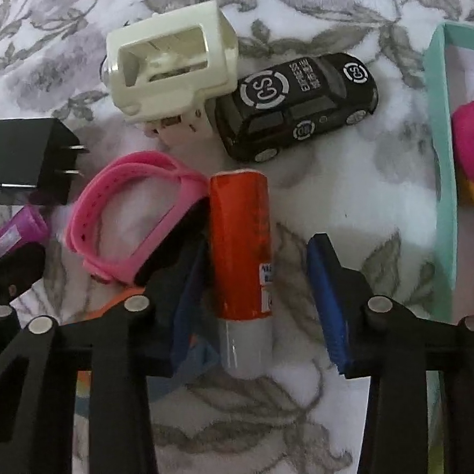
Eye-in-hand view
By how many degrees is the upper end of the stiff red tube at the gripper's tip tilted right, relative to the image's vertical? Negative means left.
-5
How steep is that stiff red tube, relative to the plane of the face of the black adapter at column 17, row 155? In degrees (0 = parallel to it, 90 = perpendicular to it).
11 degrees
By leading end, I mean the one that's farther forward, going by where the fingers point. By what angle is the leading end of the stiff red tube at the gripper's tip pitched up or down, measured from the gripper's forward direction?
up by 63 degrees
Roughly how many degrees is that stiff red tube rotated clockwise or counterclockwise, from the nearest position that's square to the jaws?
counterclockwise by 6 degrees
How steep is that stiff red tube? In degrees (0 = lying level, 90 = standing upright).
11 degrees
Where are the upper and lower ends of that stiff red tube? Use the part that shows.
column 233, row 170 and column 252, row 378
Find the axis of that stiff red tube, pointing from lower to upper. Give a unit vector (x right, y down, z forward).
x=-0.08, y=-1.00, z=-0.03
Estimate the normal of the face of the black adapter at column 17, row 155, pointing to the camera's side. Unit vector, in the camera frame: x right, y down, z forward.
x=-0.07, y=-0.16, z=-0.98
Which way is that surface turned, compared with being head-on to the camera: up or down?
up
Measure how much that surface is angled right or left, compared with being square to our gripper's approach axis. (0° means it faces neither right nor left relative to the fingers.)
left by 2 degrees
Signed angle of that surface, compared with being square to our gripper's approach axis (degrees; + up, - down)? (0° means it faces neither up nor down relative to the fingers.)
38
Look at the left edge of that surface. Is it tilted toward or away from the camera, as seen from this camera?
away from the camera
